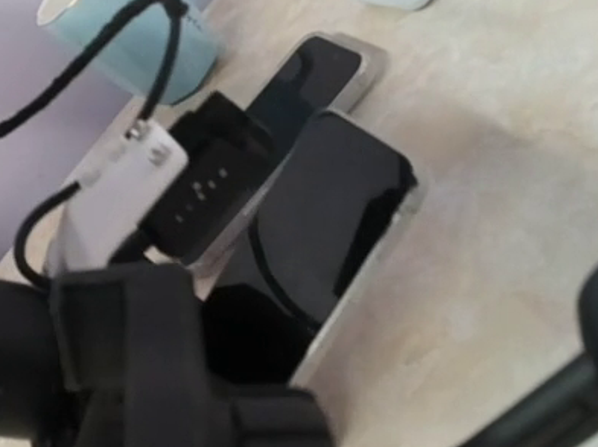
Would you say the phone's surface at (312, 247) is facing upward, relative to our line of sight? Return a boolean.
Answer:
True
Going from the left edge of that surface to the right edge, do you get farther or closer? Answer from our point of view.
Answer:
Closer
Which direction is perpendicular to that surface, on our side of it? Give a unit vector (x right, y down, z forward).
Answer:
x=-0.71, y=-0.23, z=-0.67
